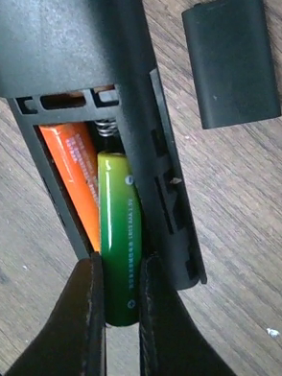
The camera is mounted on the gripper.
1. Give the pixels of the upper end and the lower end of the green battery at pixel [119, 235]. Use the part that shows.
[114, 152] and [124, 325]
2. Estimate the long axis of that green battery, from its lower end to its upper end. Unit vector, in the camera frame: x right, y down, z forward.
x=-0.05, y=-0.97, z=-0.24
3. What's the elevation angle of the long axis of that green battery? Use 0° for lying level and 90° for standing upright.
5°
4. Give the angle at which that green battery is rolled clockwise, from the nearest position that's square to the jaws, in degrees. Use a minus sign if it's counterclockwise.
-3
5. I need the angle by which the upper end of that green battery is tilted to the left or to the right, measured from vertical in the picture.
To the left by 3°
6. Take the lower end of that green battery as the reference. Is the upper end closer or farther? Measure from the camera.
Closer
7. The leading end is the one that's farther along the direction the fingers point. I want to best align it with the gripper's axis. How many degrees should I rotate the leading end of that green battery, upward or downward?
Turn it downward by 72°
